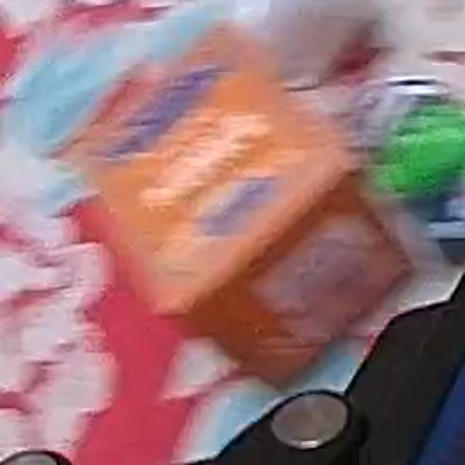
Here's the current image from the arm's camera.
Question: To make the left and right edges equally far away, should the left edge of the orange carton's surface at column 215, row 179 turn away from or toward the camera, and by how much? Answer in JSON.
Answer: {"turn": "toward", "degrees": 27}

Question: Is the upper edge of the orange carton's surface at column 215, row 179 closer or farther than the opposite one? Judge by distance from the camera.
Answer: farther

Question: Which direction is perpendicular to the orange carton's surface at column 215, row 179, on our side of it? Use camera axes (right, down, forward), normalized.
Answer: (-0.40, -0.39, -0.83)

